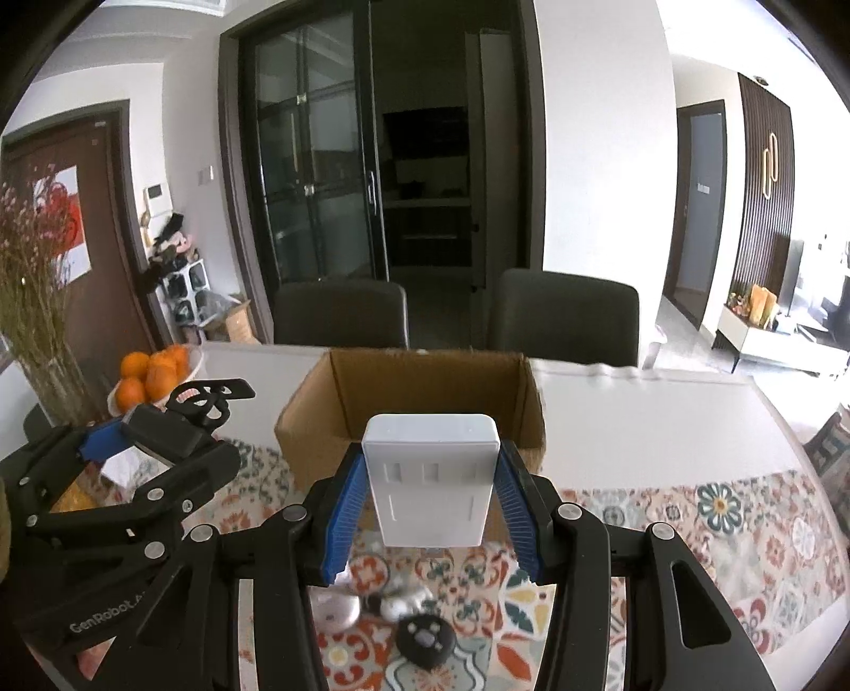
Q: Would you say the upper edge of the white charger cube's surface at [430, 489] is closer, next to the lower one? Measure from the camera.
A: yes
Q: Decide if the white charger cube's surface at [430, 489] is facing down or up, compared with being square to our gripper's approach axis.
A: down
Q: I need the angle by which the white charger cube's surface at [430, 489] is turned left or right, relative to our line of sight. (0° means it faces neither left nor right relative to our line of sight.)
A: left by 1°
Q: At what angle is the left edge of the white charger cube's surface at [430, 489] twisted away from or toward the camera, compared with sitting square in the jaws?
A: away by 1°
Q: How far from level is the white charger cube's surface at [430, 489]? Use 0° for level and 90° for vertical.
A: 86°
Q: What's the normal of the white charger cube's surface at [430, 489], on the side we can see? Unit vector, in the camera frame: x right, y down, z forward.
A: (-0.02, 0.42, -0.91)
